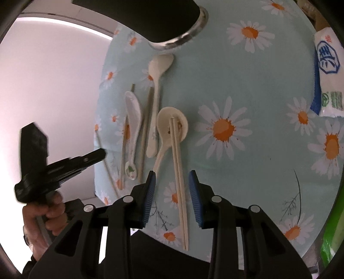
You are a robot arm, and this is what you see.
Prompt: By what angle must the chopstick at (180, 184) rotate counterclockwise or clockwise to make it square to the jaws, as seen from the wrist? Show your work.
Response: Ends: upper (172, 116); lower (186, 250)
Axis, lower to upper (right, down, forward): (-0.11, -0.99, 0.01)
Fingers: (-0.01, -0.24, 0.97)
Result: Turn it clockwise by 7°.

